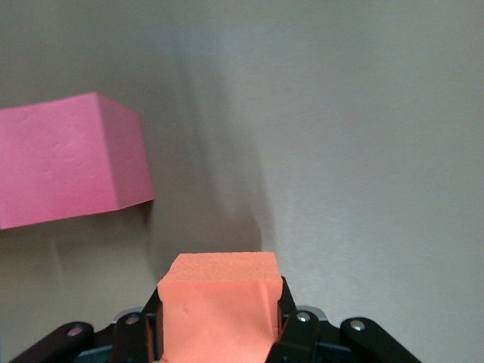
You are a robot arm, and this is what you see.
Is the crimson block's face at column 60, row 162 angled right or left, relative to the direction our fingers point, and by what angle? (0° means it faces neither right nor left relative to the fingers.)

0°

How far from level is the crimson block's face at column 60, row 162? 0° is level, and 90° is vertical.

1°

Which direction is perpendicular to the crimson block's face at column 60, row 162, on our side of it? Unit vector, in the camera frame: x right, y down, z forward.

x=0.00, y=0.03, z=-1.00

